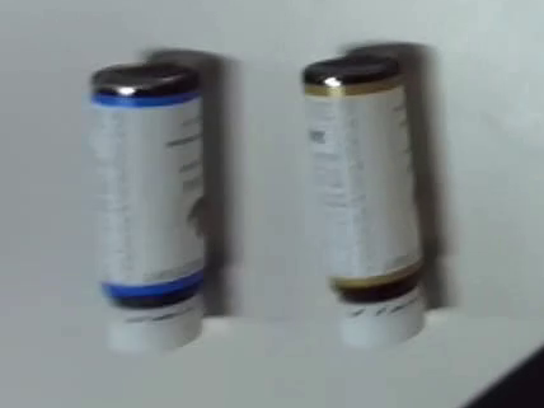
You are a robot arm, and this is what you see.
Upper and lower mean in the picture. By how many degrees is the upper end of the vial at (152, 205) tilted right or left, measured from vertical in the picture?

1° left.

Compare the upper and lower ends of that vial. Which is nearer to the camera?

Upper.

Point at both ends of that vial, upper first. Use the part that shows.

(149, 62) and (155, 352)

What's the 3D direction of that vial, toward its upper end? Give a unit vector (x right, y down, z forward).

x=-0.03, y=-0.93, z=-0.36

